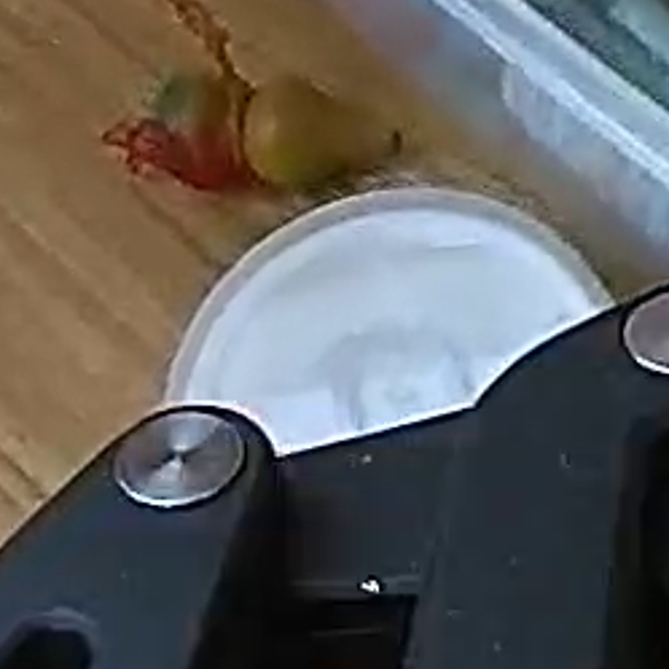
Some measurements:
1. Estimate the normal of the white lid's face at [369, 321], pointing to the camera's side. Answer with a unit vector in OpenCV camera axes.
(-0.41, -0.44, -0.80)
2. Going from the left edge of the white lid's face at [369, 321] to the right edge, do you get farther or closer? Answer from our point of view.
Closer.
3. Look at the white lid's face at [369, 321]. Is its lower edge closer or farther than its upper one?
Closer.
